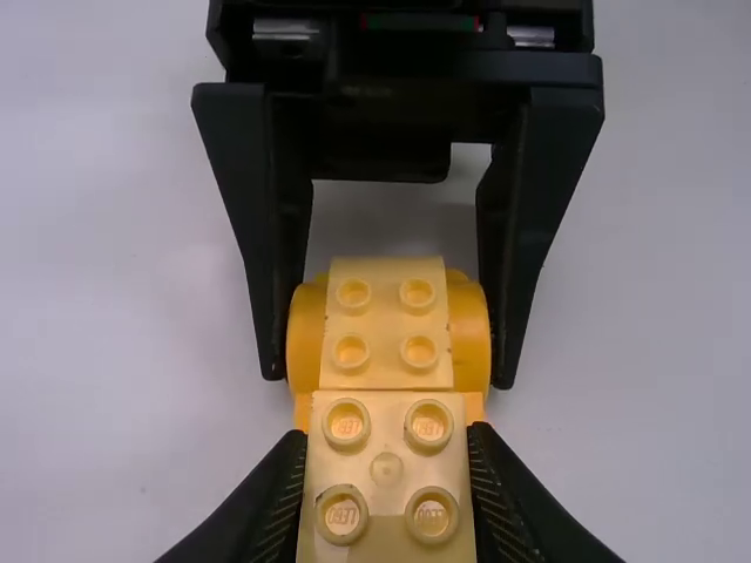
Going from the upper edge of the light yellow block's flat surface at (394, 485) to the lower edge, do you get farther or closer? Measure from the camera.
closer
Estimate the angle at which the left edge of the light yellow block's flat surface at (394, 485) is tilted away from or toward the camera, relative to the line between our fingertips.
0°
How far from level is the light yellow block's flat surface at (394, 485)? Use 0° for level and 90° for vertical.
3°
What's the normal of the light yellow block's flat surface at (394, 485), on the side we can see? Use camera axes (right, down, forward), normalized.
[-0.02, -0.56, -0.83]
